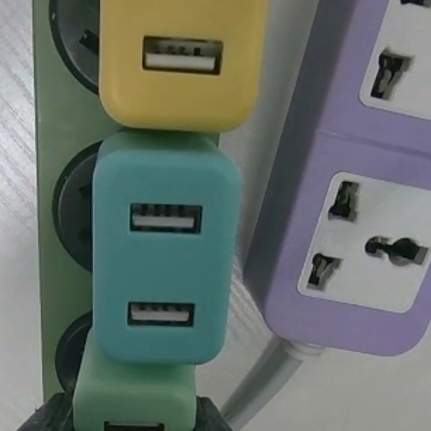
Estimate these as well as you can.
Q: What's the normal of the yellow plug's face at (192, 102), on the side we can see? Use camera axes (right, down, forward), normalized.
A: (0.14, 0.28, -0.95)
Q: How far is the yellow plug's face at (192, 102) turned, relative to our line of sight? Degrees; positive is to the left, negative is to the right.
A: -6
